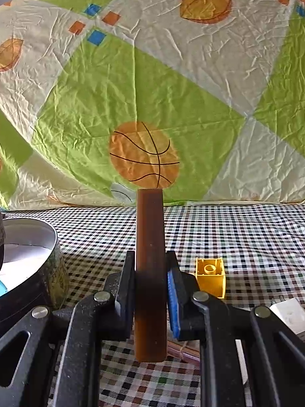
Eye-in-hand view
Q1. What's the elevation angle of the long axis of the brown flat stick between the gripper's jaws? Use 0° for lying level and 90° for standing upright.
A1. 40 degrees

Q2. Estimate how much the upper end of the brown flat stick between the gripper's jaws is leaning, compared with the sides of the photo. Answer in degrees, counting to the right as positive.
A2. 0

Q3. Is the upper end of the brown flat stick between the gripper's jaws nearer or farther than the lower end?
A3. farther

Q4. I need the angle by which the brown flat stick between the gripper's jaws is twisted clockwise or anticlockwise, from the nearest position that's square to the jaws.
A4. 1 degree clockwise

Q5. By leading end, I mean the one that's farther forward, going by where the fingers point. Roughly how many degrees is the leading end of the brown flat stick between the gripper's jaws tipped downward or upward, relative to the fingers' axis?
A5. 46 degrees up

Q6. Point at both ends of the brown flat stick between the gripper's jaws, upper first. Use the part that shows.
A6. (151,188) and (149,362)

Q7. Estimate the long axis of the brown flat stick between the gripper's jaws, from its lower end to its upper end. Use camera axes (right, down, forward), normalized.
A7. x=0.00, y=-0.87, z=0.49

